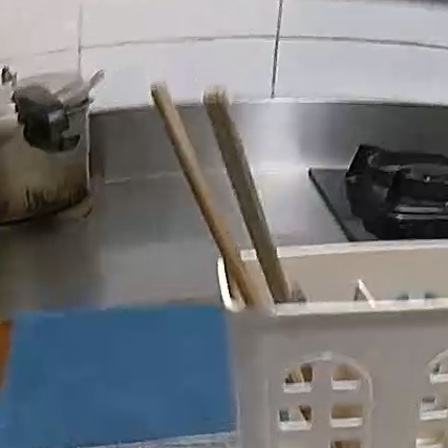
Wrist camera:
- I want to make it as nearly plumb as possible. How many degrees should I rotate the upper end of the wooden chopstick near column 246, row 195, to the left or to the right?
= turn it 16 degrees right
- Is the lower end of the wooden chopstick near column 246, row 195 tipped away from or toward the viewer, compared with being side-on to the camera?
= away
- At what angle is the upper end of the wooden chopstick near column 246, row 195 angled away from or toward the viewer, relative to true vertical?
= 20 degrees toward
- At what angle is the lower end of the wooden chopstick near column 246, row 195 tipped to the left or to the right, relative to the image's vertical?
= 18 degrees right
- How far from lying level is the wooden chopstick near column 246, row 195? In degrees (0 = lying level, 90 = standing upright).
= 66 degrees
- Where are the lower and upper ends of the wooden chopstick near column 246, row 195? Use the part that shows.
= column 283, row 303 and column 212, row 87
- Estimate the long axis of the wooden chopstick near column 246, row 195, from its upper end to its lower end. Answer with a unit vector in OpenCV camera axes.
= (0.30, 0.73, 0.61)
